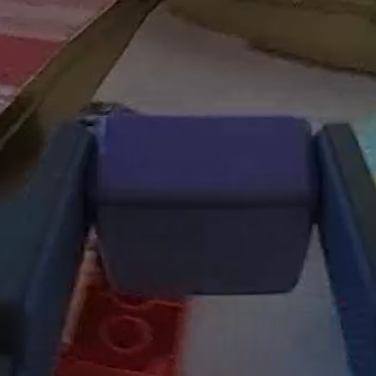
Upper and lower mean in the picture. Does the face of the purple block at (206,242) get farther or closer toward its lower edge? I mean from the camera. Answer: Farther.
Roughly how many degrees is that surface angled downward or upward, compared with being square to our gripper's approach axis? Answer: Down by 19 degrees.
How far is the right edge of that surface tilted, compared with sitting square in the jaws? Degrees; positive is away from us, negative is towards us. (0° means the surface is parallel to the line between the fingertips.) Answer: -1
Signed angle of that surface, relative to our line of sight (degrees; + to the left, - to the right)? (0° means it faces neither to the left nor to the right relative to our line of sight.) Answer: 1
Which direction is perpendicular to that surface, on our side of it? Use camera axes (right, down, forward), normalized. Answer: x=-0.03, y=0.80, z=-0.61
